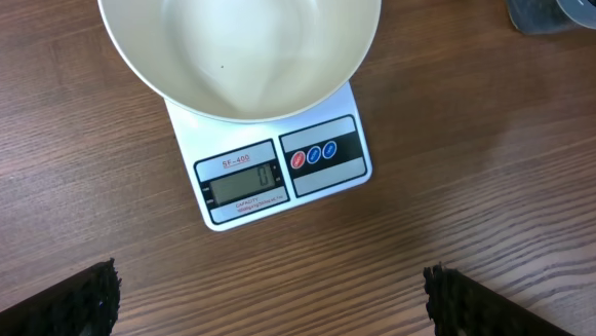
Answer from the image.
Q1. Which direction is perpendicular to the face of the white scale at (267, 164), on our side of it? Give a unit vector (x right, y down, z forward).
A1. (0.22, 0.11, -0.97)

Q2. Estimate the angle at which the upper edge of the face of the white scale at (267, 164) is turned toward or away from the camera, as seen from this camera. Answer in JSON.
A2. {"direction": "toward", "degrees": 6}

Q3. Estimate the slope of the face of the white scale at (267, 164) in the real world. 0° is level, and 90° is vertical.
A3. 6 degrees

